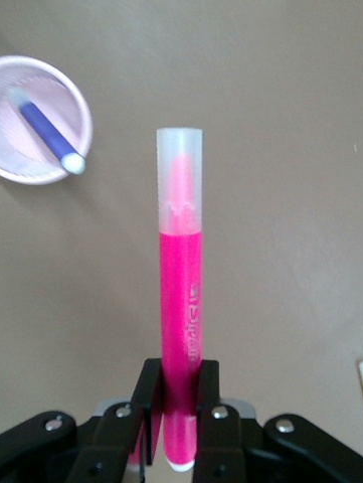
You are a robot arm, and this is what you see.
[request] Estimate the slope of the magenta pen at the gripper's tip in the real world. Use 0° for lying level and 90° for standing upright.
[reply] 4 deg
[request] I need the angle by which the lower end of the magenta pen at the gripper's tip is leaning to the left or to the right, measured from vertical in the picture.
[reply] 0 deg
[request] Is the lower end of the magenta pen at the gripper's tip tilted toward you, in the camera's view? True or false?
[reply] false
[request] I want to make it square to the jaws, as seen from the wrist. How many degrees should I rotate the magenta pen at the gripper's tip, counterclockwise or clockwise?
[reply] turn it counterclockwise by 1 deg
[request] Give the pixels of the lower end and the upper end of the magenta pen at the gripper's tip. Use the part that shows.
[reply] (181, 470) and (179, 128)
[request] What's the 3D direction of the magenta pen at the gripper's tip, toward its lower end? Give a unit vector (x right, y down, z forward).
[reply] (0.01, 0.97, 0.24)
